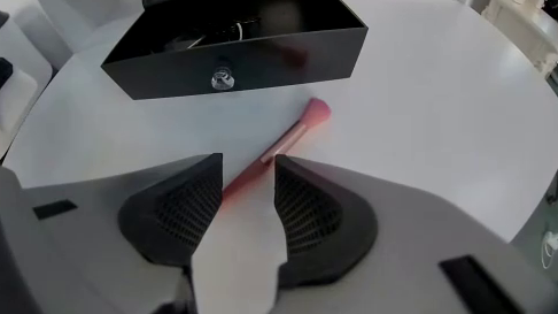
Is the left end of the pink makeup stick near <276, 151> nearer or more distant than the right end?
nearer
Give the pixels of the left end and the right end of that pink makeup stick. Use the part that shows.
<221, 197> and <325, 102>
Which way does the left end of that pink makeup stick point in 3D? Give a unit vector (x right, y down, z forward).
[-0.73, 0.67, -0.15]
